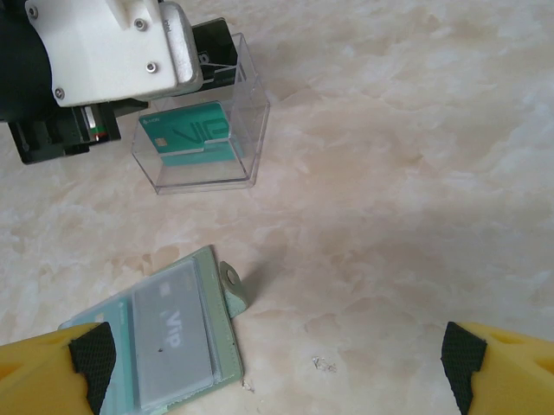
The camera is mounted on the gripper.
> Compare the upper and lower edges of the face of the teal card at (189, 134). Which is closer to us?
The upper edge.
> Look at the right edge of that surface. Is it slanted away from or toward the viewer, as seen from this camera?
Toward the viewer.
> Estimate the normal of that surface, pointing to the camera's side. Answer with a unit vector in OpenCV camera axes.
(-0.25, 0.68, -0.69)
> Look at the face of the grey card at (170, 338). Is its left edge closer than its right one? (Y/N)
N
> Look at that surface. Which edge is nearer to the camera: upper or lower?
The lower edge.
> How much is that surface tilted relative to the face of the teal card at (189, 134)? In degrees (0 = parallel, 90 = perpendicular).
70 deg.
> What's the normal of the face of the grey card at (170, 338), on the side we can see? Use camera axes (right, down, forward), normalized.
(-0.34, -0.46, -0.82)
